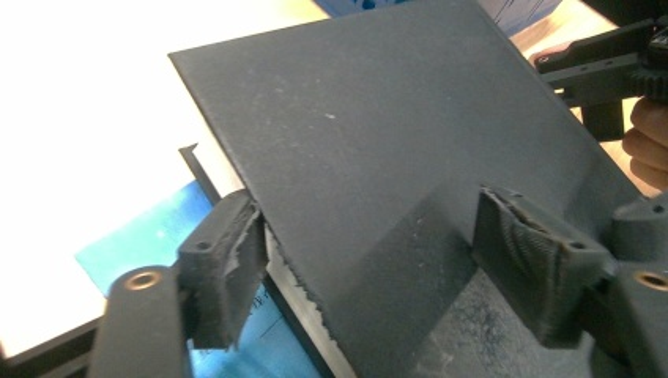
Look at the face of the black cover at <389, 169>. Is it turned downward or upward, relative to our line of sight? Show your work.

Normal (right, down, forward): (0.28, -0.39, -0.88)
Result: upward

